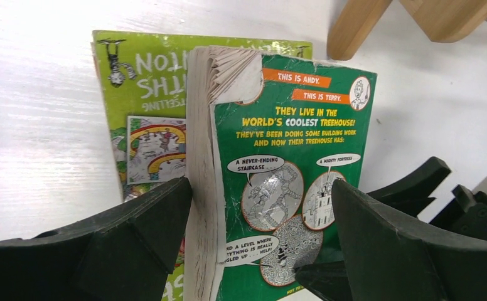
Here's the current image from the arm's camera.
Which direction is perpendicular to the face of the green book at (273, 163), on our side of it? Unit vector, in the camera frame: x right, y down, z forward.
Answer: (0.45, 0.27, -0.85)
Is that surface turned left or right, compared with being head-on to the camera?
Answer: Right
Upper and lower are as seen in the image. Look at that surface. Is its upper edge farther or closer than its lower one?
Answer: Closer
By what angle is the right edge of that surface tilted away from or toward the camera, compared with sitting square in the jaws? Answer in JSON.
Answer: {"direction": "away", "degrees": 33}
